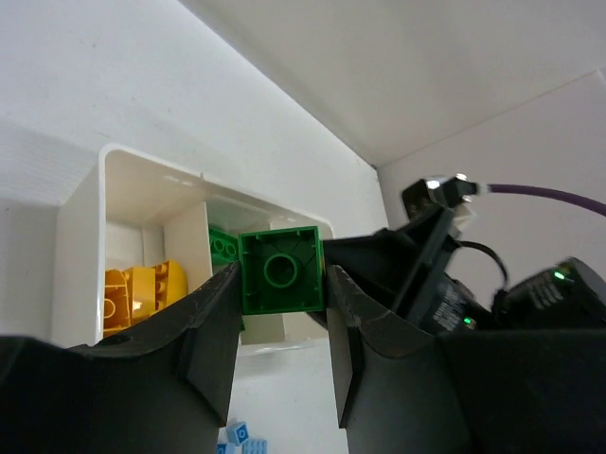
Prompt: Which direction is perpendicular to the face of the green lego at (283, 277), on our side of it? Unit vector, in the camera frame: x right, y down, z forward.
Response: x=-0.12, y=-0.16, z=-0.98

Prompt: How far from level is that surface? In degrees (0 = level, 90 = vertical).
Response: 63 deg

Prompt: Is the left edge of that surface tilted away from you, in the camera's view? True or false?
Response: true

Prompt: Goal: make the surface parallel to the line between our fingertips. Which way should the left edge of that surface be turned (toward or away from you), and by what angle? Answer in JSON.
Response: {"turn": "toward", "degrees": 6}

